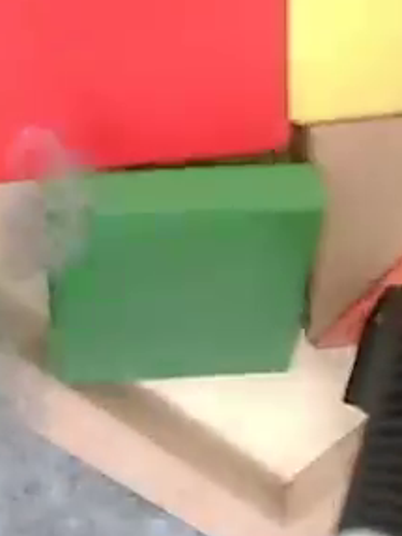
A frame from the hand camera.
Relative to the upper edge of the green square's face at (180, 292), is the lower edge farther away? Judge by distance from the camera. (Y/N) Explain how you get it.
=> Normal (right, down, forward): (0.13, 0.66, -0.74)
Result: Y
